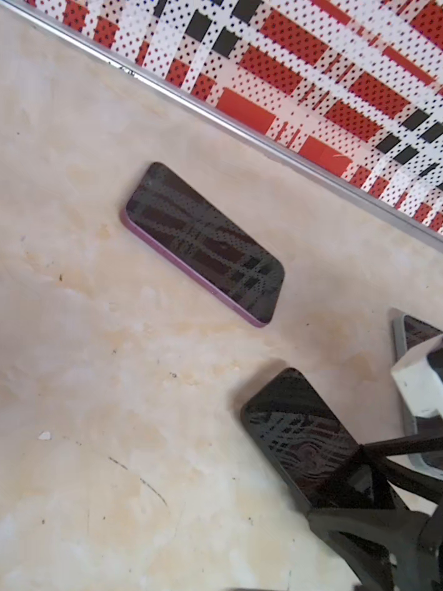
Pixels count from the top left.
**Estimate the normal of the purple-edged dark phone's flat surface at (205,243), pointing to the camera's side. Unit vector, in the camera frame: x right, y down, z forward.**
[0.56, -0.43, -0.71]

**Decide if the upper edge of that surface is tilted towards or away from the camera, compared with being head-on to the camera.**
Away

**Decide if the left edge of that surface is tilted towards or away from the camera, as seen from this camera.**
Towards

